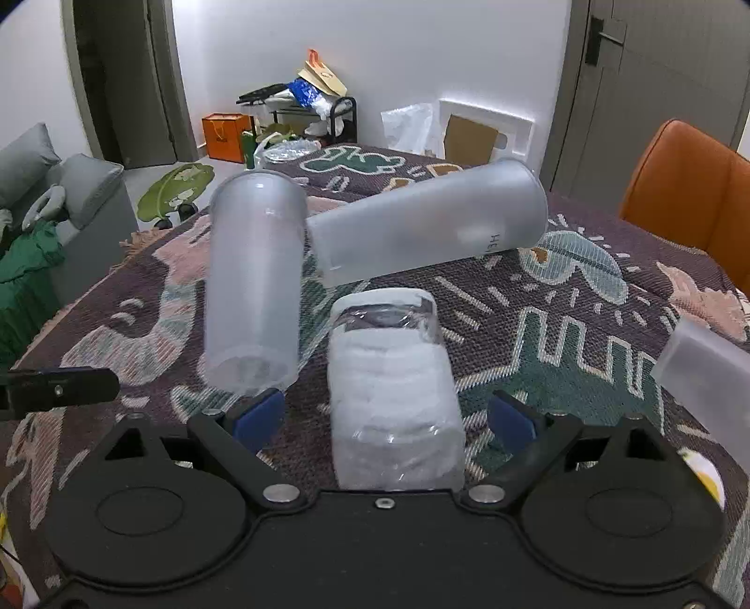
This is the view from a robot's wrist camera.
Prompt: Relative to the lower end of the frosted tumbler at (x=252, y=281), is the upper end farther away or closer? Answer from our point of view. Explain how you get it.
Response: Ends: upper (x=261, y=170); lower (x=252, y=394)
Axis, lower to upper (right, down, forward): [-0.15, -0.87, 0.47]
Result: Farther away.

